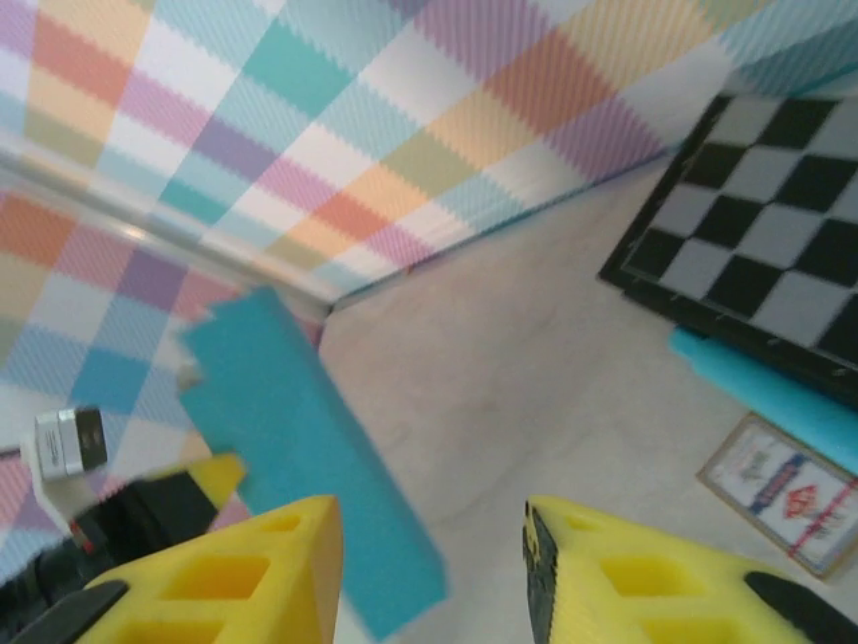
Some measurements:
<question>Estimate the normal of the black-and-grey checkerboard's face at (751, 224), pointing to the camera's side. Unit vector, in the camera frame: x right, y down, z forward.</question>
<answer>[-0.75, -0.37, -0.55]</answer>
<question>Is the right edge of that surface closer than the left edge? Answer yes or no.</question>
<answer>Yes.</answer>
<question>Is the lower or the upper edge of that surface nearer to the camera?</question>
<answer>Lower.</answer>
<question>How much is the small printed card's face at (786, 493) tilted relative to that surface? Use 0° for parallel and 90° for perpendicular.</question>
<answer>1 degree.</answer>
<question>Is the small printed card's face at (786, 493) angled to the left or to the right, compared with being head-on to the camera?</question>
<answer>Left.</answer>
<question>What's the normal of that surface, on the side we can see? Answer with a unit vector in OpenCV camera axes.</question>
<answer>[-0.76, -0.36, -0.54]</answer>
